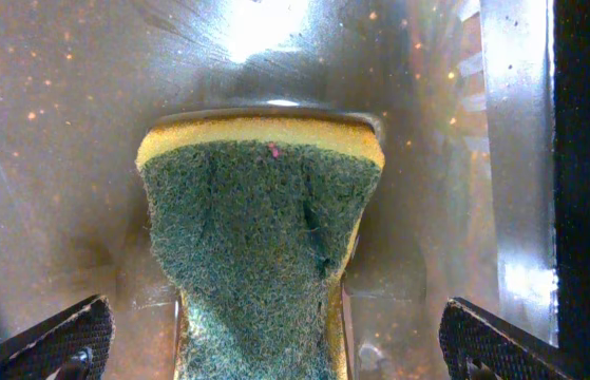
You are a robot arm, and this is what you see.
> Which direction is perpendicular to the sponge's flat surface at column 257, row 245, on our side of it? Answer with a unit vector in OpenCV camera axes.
(0.01, 0.25, -0.97)
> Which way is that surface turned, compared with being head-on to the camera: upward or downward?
Down
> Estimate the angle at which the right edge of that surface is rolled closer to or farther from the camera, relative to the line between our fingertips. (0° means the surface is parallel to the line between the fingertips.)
Closer by 2°
